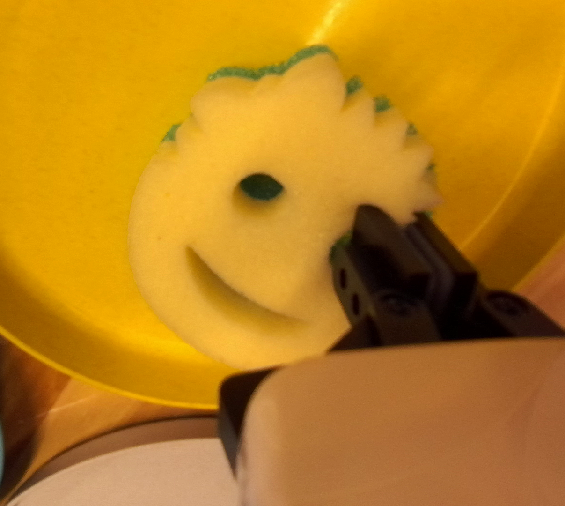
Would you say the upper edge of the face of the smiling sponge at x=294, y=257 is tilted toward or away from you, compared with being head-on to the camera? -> Toward
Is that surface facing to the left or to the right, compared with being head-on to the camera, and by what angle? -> 8° right
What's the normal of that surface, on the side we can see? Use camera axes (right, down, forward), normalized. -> [0.11, 0.43, -0.90]
